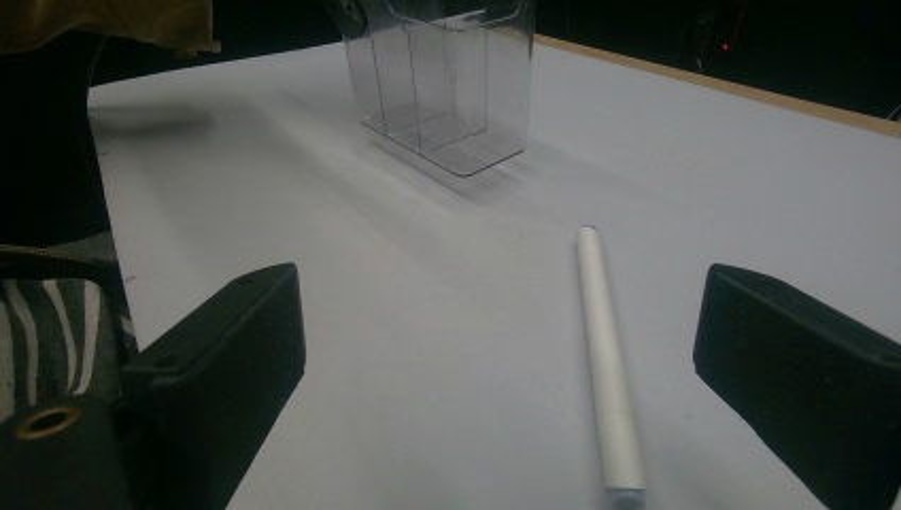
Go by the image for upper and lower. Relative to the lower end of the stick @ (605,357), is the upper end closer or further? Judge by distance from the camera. Further
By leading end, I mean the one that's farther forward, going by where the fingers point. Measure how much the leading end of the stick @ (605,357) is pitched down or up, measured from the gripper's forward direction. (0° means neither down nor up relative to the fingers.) 19 degrees up
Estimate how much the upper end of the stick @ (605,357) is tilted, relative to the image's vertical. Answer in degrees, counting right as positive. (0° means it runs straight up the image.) -9
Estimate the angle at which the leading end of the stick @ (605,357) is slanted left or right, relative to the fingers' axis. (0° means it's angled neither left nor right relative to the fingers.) 9 degrees right
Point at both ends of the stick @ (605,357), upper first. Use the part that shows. (585,226) and (629,508)
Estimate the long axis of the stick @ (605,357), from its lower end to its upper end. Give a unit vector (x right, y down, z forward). (0.14, -0.60, 0.79)
